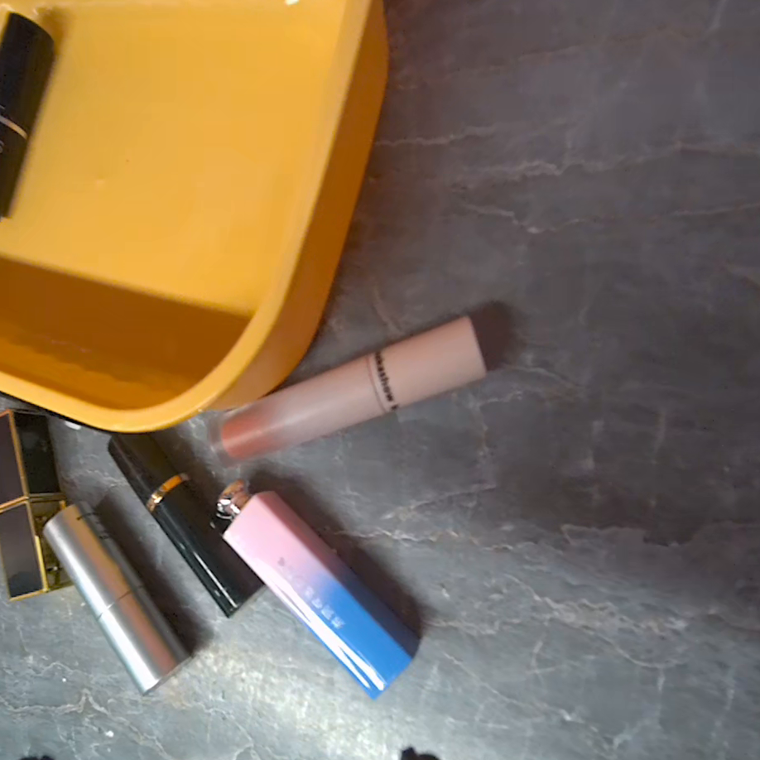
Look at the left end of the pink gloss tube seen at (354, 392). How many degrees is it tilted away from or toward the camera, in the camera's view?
away by 14 degrees
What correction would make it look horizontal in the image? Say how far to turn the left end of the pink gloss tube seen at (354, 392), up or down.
turn it up by 21 degrees
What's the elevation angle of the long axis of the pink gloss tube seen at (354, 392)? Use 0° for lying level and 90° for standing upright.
3 degrees
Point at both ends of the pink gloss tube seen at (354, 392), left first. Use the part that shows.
(216, 443) and (512, 332)
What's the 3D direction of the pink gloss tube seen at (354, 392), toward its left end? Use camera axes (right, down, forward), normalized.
[-0.93, 0.32, 0.18]
